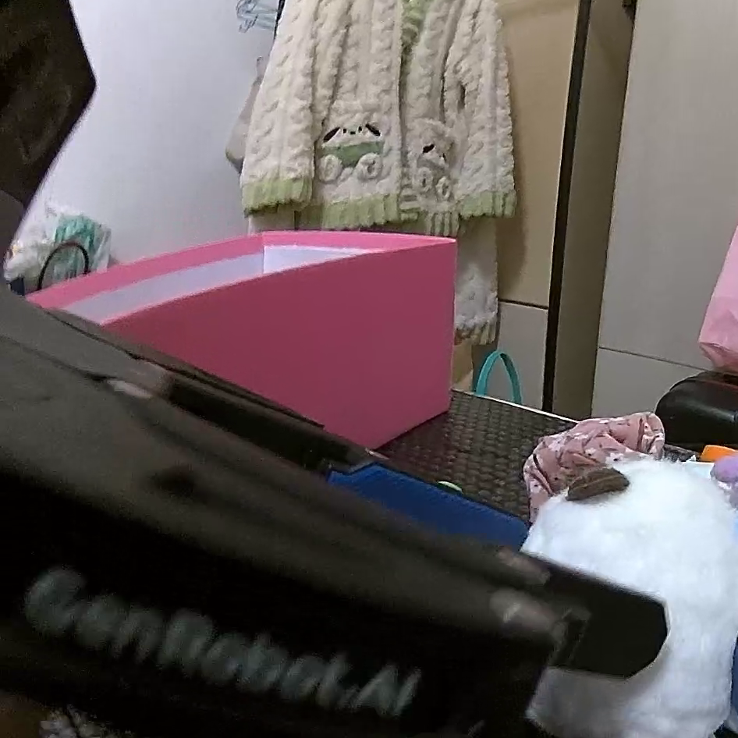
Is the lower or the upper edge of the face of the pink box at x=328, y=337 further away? Lower.
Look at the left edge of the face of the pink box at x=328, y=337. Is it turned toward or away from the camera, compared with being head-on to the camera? Toward.
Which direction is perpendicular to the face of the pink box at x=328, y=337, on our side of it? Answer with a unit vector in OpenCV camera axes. x=0.73, y=0.19, z=-0.66
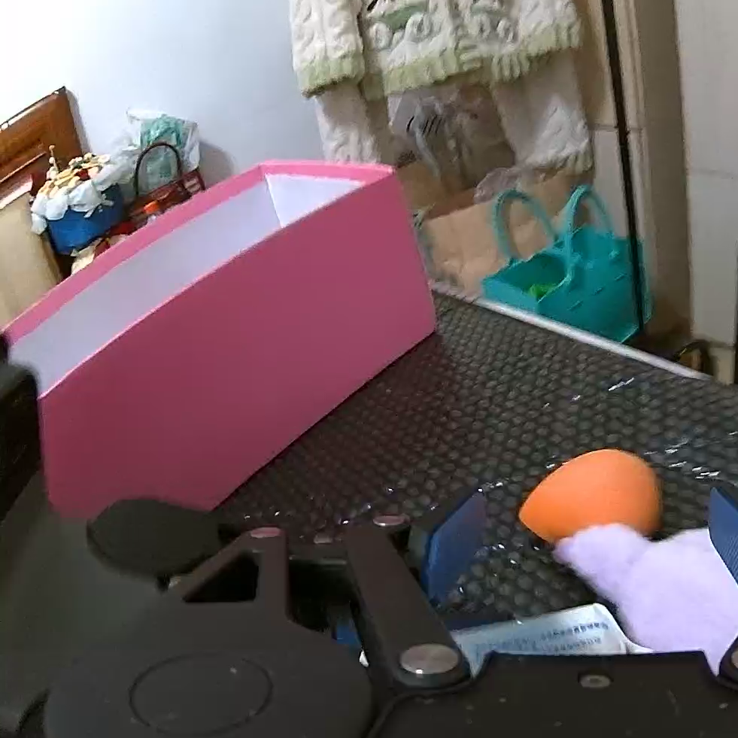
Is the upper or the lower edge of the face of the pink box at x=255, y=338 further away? Lower.
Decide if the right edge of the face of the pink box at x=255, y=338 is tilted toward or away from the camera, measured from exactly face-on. Away.
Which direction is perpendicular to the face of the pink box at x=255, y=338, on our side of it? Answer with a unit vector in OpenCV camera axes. x=0.57, y=0.30, z=-0.76
